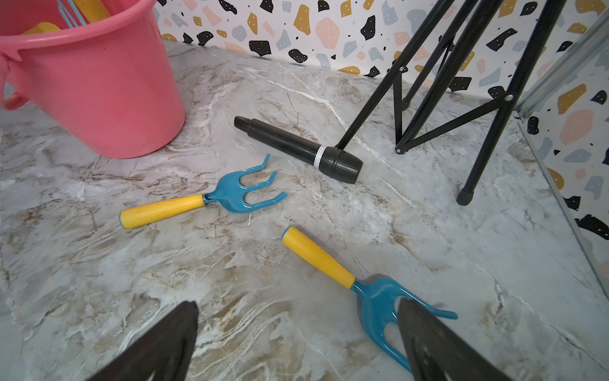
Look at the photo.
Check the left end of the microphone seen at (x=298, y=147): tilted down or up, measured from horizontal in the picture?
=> Up
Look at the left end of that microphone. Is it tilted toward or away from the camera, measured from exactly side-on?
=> Away
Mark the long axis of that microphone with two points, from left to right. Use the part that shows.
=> (x=234, y=118) and (x=358, y=174)
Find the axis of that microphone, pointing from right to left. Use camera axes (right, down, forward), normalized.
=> [-0.86, -0.42, 0.29]
